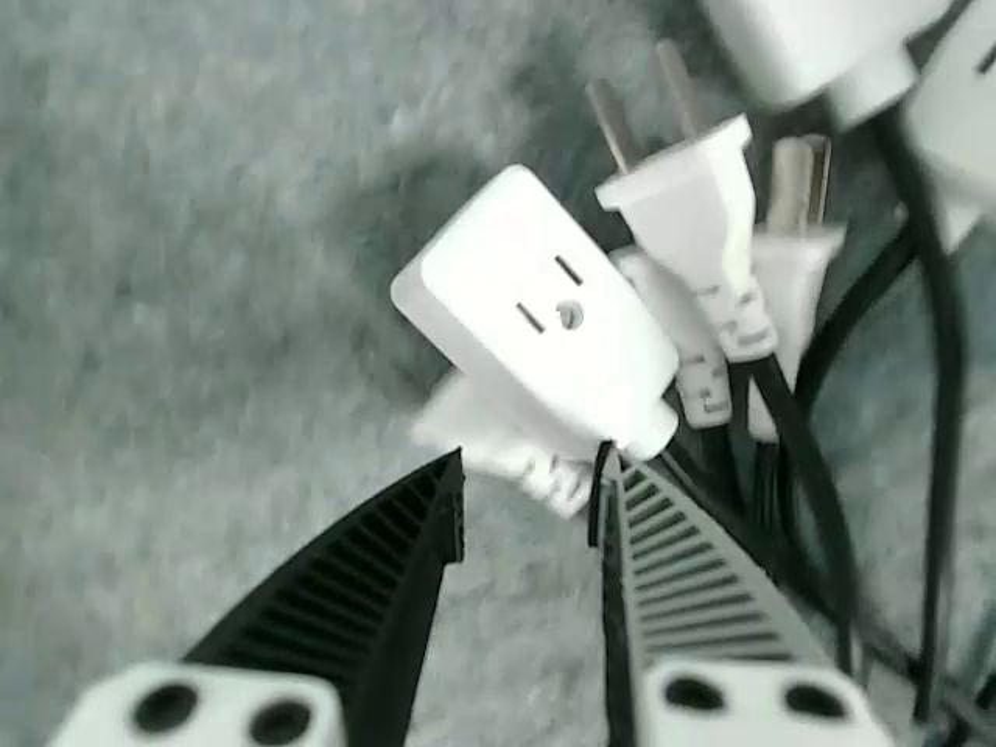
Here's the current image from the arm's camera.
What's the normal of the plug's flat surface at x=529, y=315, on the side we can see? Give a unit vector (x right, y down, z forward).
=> x=0.42, y=0.03, z=-0.91
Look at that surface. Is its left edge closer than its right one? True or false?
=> true
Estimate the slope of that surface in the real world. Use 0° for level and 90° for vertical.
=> 29°
